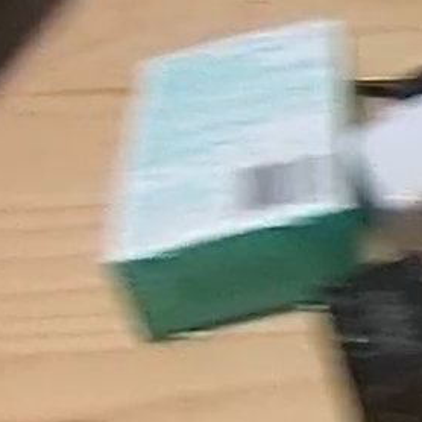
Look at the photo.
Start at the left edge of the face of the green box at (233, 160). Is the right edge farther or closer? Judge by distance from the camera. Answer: Closer.
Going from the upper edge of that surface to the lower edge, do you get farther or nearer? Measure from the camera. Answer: Nearer.
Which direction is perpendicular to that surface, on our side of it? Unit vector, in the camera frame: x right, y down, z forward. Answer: [-0.29, -0.75, -0.59]
